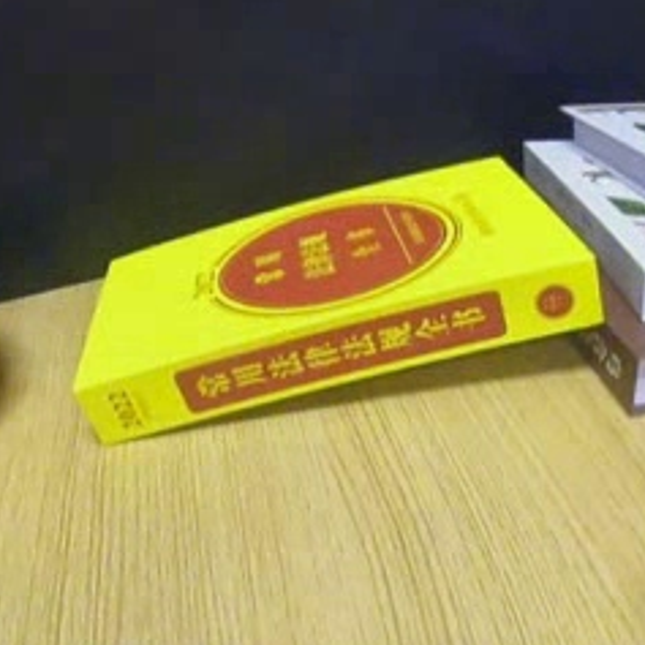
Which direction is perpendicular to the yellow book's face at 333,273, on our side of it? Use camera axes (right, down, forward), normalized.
[-0.28, -0.82, -0.50]
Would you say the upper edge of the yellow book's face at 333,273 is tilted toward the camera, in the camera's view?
no
